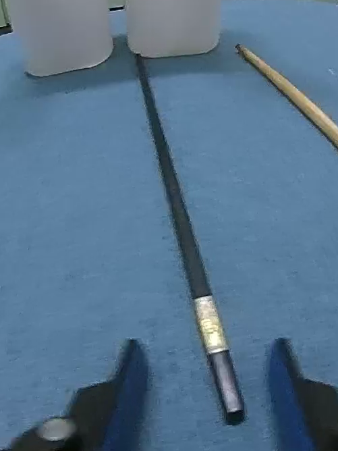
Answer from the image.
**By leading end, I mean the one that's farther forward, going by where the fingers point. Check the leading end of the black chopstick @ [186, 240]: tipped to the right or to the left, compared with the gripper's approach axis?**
left

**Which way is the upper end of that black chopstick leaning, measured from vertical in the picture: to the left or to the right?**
left

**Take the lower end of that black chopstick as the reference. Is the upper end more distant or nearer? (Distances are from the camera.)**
more distant

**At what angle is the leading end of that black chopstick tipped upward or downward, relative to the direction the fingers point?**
35° up

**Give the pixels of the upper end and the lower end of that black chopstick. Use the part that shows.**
[138, 57] and [237, 424]

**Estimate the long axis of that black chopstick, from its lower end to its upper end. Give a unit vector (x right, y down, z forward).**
[-0.17, -0.71, 0.68]

